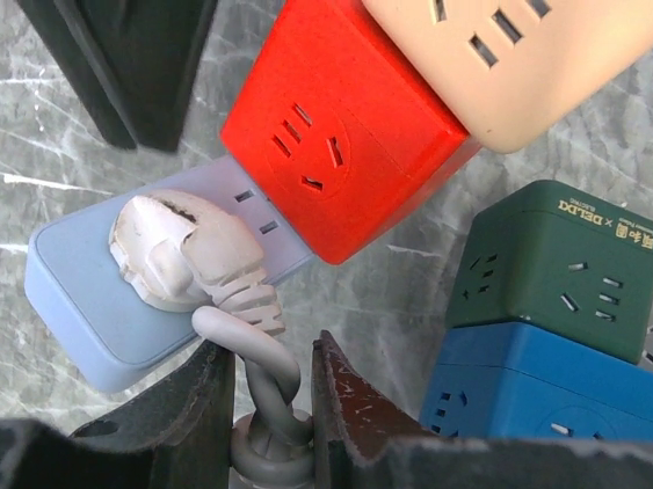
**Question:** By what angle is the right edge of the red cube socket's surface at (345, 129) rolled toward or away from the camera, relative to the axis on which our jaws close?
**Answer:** toward the camera by 40 deg

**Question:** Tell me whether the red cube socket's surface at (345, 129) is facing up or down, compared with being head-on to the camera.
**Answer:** down

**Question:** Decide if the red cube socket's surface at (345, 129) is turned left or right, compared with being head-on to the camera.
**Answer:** left

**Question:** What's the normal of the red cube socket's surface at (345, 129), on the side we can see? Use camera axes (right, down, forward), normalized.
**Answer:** x=-0.61, y=0.37, z=-0.70

